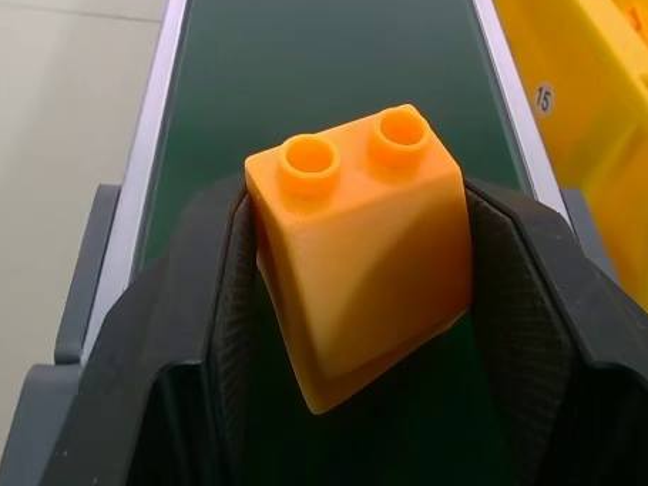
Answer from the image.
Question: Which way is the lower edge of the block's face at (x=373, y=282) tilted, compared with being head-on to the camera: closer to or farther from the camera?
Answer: farther from the camera

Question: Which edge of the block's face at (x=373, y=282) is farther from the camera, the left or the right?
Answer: the right edge

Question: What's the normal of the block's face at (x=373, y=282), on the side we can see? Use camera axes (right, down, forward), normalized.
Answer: x=0.38, y=0.44, z=-0.81

